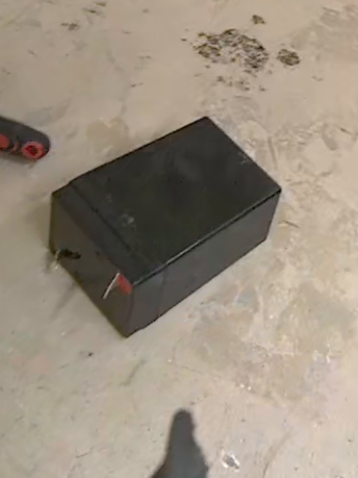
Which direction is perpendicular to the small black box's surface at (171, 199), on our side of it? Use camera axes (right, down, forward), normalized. (0.11, -0.60, -0.79)
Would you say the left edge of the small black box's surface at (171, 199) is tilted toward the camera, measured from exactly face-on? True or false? True.
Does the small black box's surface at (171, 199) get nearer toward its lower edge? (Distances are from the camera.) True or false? True.
